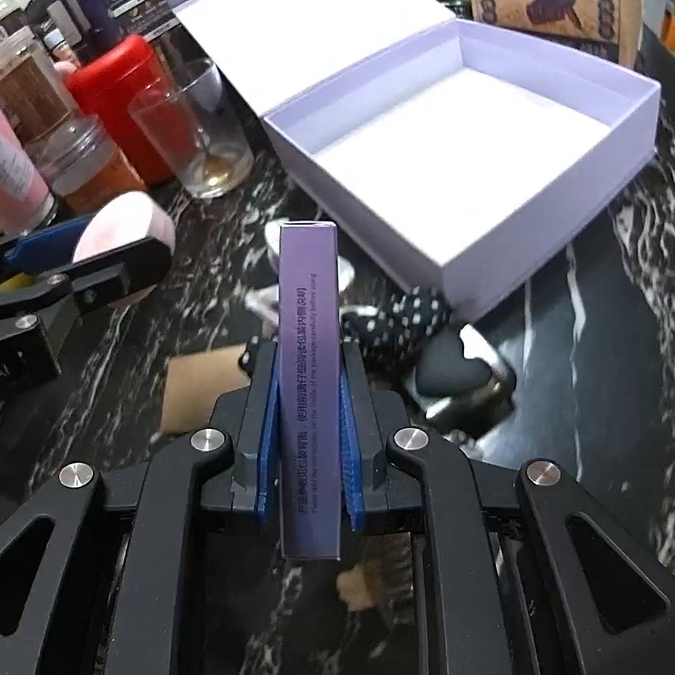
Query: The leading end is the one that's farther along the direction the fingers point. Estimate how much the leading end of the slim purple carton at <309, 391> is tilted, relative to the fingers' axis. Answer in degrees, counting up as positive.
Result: 56
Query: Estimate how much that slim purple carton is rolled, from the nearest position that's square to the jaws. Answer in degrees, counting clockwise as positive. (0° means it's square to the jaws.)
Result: 0
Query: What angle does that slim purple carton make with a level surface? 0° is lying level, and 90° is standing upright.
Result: 24 degrees
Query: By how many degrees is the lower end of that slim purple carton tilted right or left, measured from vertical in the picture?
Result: 0 degrees
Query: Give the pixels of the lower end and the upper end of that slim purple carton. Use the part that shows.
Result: <309, 559> and <309, 221>
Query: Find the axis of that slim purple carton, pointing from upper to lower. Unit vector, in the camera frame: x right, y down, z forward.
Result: x=0.01, y=0.99, z=-0.10
